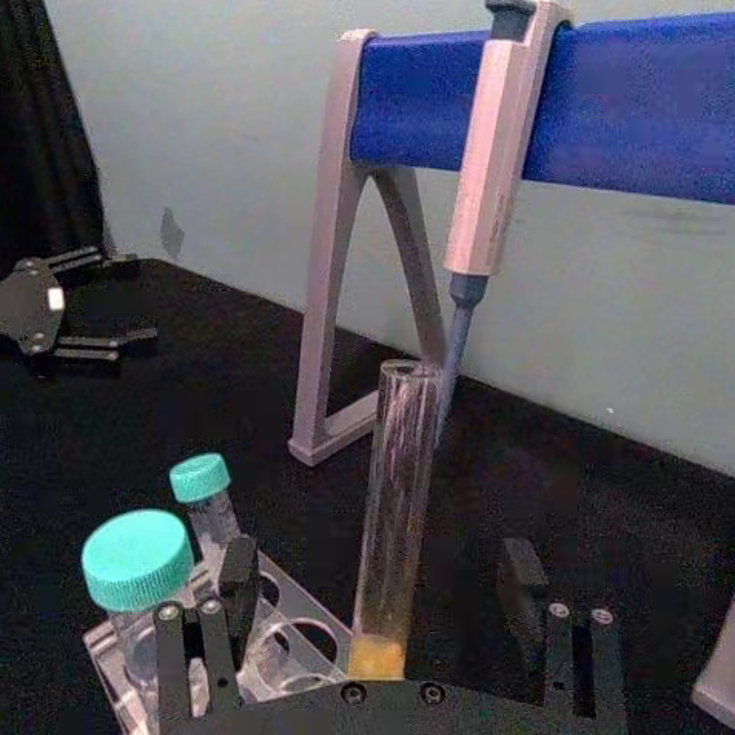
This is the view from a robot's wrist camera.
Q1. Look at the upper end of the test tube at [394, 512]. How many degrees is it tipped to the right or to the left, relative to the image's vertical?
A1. 7 deg right.

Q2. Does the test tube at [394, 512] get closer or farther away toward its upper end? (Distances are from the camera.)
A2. Closer.

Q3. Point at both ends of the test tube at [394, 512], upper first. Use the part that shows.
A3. [413, 361] and [373, 680]

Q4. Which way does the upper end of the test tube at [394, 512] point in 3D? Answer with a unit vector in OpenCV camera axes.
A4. x=0.09, y=-0.95, z=-0.31

